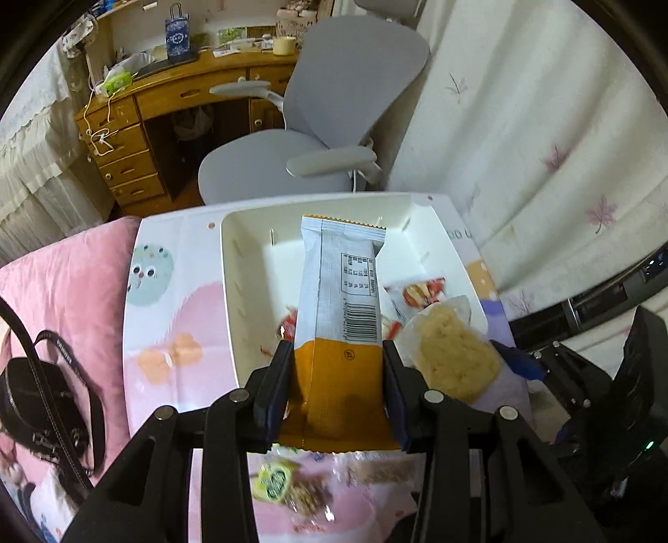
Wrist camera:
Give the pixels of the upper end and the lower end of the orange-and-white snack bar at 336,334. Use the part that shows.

340,215 and 331,453

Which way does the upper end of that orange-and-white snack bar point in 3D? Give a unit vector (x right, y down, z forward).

(0.04, -0.79, 0.61)

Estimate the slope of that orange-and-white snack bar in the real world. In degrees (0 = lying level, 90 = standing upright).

10 degrees

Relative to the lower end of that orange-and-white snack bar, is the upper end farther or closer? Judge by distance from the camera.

farther

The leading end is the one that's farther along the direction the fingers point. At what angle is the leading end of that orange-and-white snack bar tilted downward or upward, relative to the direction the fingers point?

up by 40 degrees

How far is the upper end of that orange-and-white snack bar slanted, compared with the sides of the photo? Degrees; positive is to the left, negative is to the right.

-2

